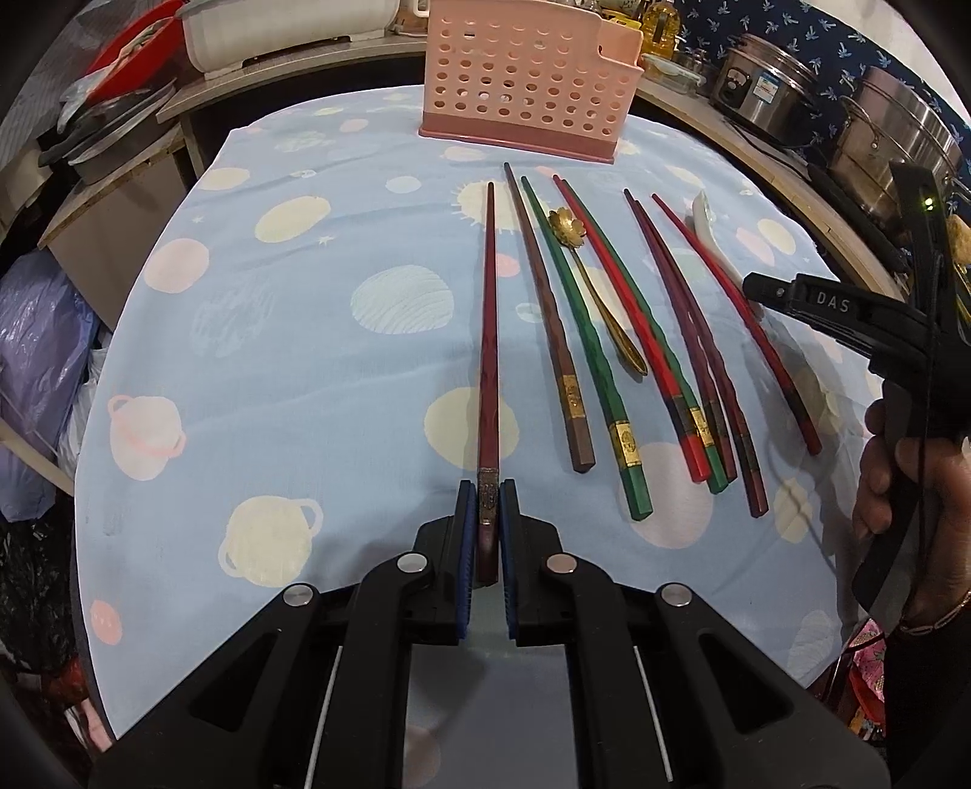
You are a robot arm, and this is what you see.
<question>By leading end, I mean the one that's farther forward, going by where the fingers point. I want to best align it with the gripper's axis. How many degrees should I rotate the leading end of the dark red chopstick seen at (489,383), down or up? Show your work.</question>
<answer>Ends: upper (490,181); lower (487,585)
Axis, lower to upper (right, down, forward): [0.01, -0.86, 0.51]
Fingers: [-0.01, -0.27, 0.96]
Result: turn it 44° down</answer>
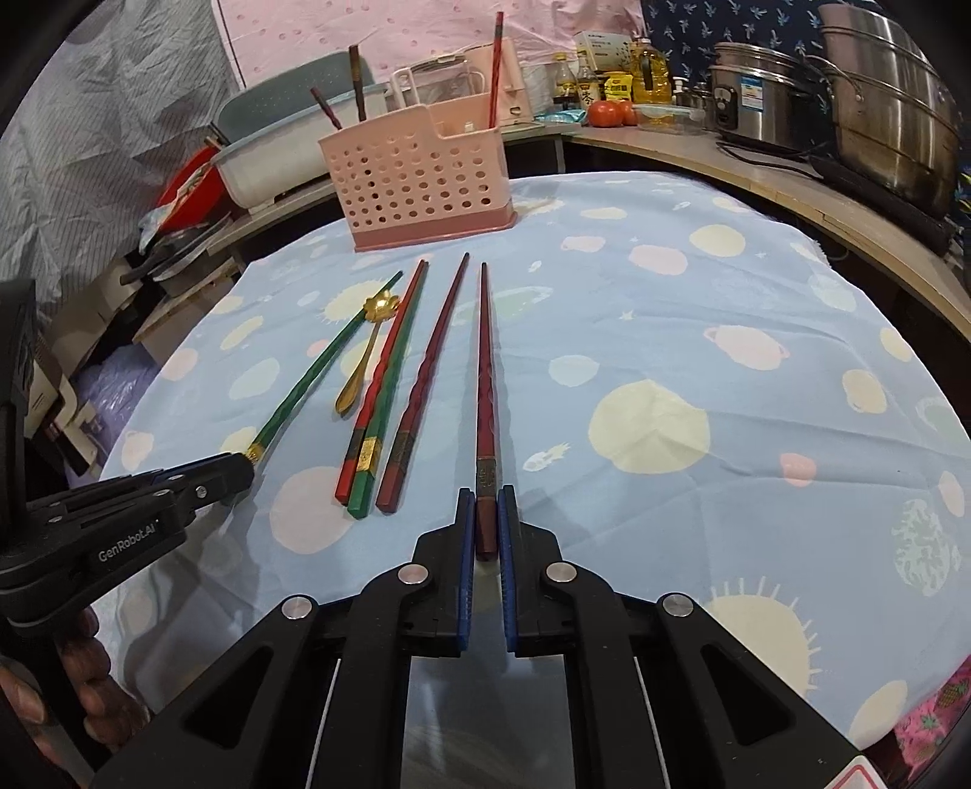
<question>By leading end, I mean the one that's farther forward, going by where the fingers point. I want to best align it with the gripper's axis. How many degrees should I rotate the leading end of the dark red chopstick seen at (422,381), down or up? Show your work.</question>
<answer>Ends: upper (467,252); lower (384,512)
Axis, lower to upper (right, down, forward): [0.10, -0.70, 0.71]
Fingers: [0.01, -0.22, 0.98]
Result: turn it 32° down</answer>
